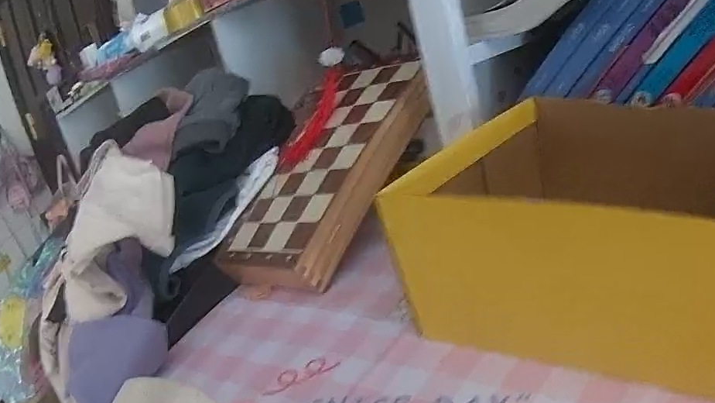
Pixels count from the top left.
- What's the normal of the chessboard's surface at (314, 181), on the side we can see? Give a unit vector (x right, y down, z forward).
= [-0.55, -0.61, -0.57]
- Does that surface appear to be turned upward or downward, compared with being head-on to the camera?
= Up.
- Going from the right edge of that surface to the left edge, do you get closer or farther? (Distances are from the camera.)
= Farther.
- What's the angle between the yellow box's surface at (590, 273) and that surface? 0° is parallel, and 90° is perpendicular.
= 66°.
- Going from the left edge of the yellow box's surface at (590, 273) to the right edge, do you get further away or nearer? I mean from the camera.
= Nearer.
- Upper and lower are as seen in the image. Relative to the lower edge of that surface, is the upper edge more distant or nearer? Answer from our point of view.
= Nearer.
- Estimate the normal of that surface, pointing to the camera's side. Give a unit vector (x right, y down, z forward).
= [-0.63, 0.48, -0.62]
